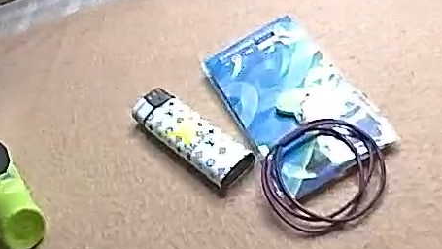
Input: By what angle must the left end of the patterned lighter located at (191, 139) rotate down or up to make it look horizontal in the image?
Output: turn it down by 37 degrees
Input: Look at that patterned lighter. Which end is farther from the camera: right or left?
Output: left
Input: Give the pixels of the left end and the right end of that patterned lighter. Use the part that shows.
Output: (138, 99) and (243, 179)
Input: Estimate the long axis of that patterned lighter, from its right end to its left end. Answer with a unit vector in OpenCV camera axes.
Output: (-0.62, -0.43, 0.66)
